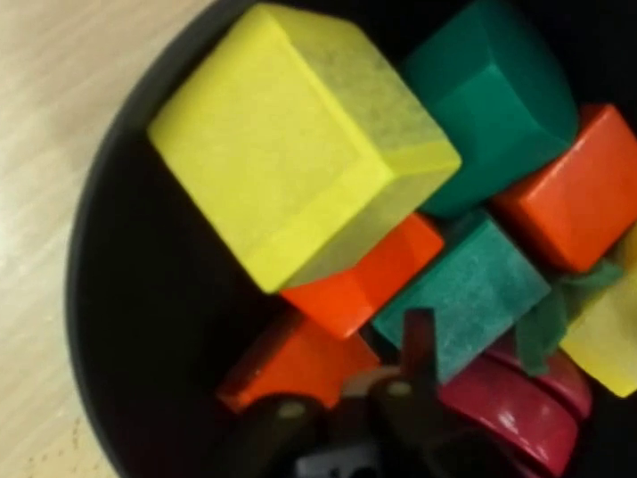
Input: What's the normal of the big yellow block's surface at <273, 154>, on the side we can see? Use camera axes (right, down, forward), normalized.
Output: (-0.43, 0.18, -0.89)
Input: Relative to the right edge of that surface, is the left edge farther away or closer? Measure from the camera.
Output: farther away
